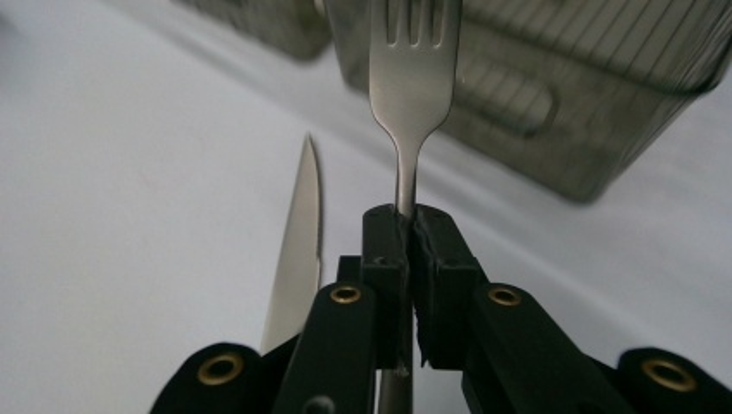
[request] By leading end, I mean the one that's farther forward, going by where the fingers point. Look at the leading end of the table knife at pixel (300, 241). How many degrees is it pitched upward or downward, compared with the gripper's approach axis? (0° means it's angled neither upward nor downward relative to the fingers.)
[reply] upward by 48 deg
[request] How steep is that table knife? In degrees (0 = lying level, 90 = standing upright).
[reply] 0 deg
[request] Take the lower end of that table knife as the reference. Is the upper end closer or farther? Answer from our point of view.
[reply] farther
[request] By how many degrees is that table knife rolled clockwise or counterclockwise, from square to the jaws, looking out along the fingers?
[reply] clockwise by 6 deg
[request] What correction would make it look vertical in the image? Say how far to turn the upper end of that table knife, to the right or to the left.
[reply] turn it to the left by 9 deg
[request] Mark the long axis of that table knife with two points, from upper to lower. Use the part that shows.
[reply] (317, 135) and (283, 355)
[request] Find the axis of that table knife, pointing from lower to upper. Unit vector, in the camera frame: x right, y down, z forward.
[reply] x=0.08, y=-0.91, z=0.41
